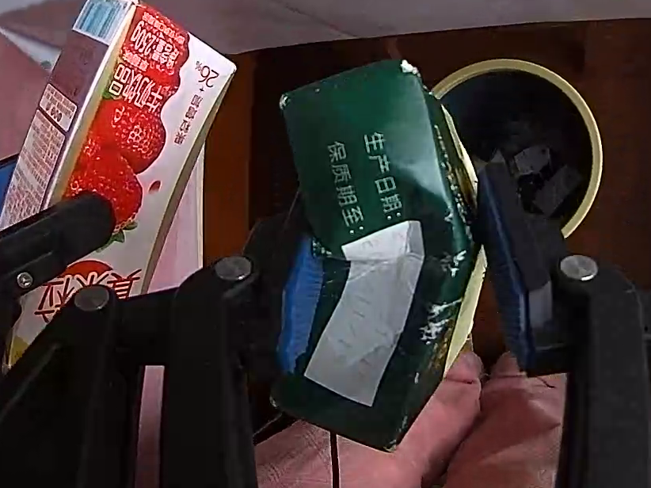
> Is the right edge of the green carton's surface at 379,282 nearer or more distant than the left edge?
Nearer.
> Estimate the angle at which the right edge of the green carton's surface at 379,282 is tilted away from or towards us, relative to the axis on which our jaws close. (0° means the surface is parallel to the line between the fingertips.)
7 degrees towards us.
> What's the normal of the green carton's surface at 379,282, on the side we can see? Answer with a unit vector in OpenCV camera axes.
x=-0.28, y=0.06, z=-0.96
